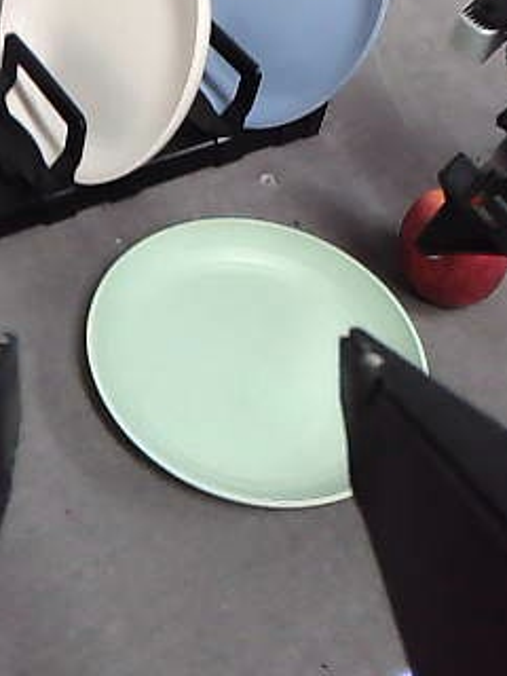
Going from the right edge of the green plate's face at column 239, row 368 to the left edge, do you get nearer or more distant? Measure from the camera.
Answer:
nearer
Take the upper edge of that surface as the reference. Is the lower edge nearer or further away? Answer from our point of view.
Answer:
nearer
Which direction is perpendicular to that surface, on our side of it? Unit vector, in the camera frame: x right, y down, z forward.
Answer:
x=0.21, y=-0.58, z=-0.78
